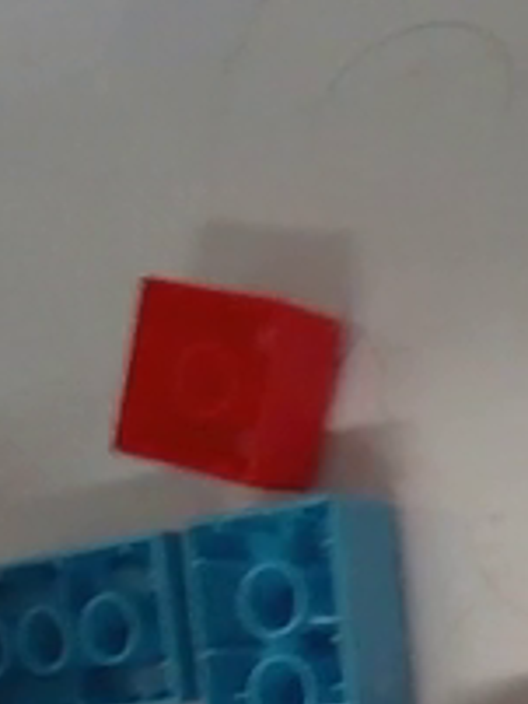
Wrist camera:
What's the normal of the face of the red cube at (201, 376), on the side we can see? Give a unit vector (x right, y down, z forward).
[-0.51, -0.02, -0.86]
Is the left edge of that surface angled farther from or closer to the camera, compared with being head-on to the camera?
Farther
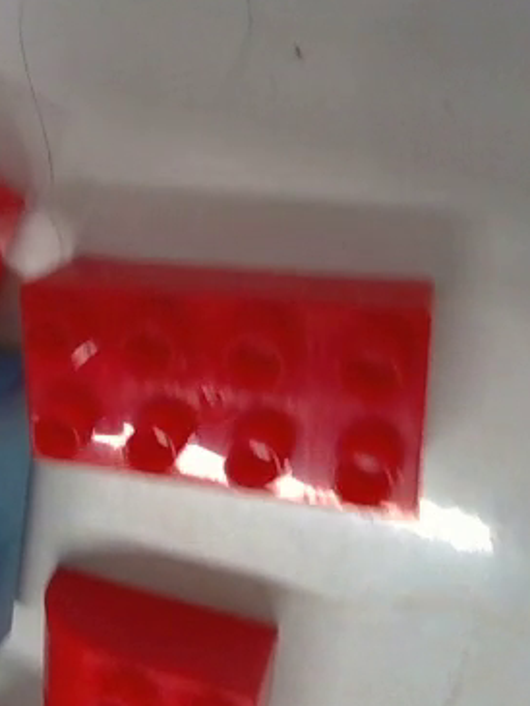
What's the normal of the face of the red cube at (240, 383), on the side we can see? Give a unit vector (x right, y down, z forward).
[-0.19, 0.34, -0.92]
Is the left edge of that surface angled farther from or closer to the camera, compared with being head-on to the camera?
Farther
